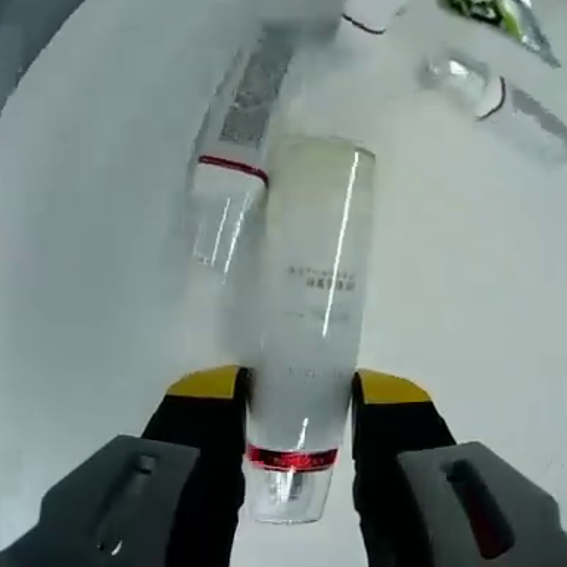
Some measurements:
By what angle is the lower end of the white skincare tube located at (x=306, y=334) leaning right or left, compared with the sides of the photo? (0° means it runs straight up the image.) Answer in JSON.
{"direction": "left", "degrees": 6}

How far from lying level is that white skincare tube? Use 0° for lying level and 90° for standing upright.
3°

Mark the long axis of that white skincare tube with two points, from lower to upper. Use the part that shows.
(x=283, y=523) and (x=325, y=139)

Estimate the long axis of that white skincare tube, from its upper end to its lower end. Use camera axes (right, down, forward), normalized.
[-0.11, 0.99, 0.01]

